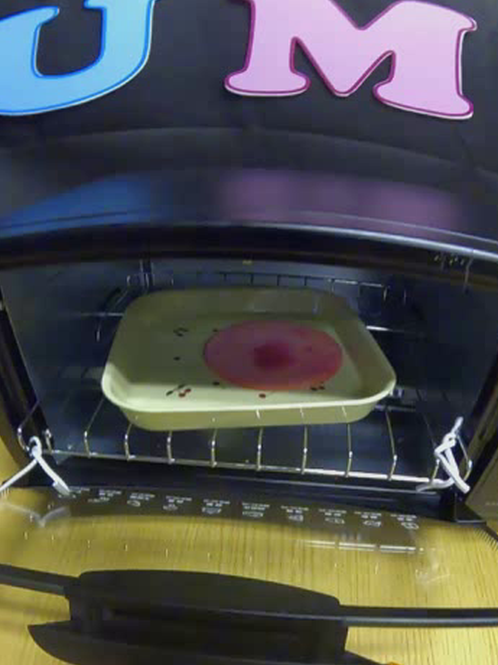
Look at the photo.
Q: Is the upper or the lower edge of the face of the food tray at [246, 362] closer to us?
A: Lower
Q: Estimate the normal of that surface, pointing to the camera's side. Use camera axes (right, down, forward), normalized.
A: x=-0.01, y=-0.84, z=-0.55
